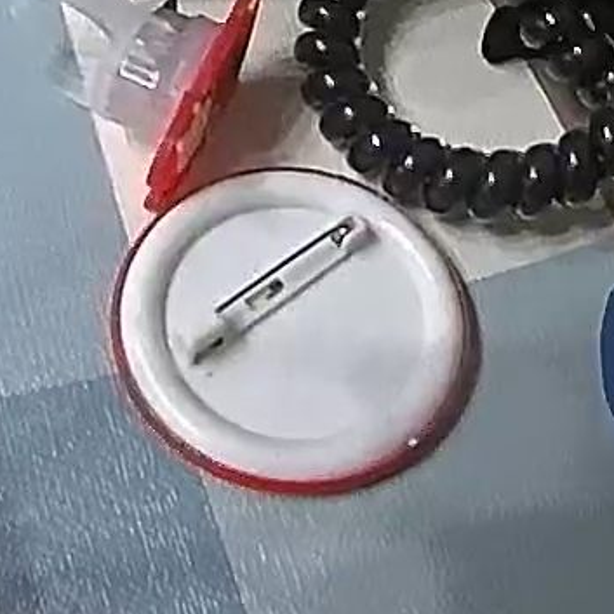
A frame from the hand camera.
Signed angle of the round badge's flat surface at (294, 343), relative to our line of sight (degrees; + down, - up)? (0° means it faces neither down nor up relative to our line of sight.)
-25
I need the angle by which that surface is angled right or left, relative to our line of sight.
11° right
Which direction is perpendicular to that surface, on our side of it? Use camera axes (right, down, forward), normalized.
[0.18, -0.45, -0.87]
